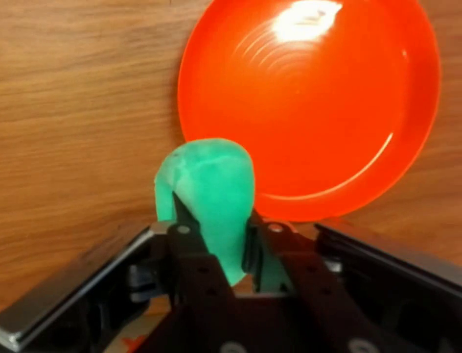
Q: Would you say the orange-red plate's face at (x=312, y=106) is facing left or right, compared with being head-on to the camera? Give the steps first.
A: Normal (right, down, forward): (0.24, 0.15, -0.96)
Result: Right.
